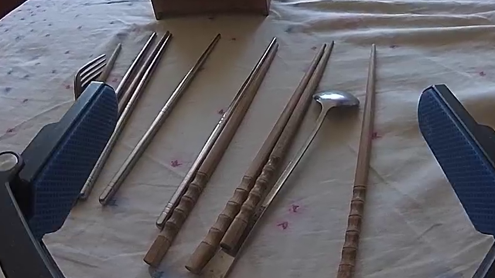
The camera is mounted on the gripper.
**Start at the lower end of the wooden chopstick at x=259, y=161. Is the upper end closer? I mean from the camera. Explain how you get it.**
Ends: upper x=322, y=45; lower x=190, y=271
Axis, lower to upper (right, down, forward): [0.42, -0.66, 0.62]
Result: no

